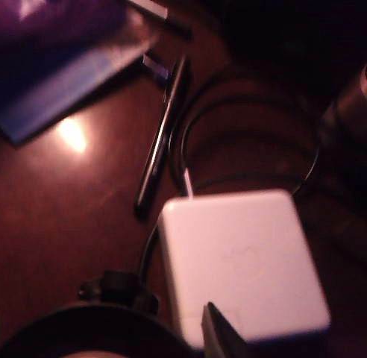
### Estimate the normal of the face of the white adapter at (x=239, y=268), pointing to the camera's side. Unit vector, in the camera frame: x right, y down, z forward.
(0.22, -0.43, -0.88)

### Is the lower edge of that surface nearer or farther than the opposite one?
Nearer.

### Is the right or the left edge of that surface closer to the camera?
Left.

